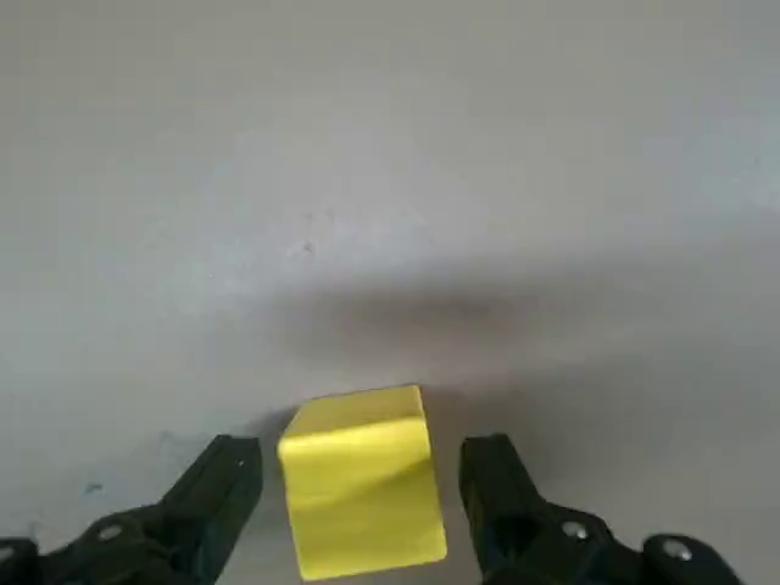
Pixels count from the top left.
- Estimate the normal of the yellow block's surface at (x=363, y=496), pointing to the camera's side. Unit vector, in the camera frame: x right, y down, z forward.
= (-0.01, 0.02, -1.00)
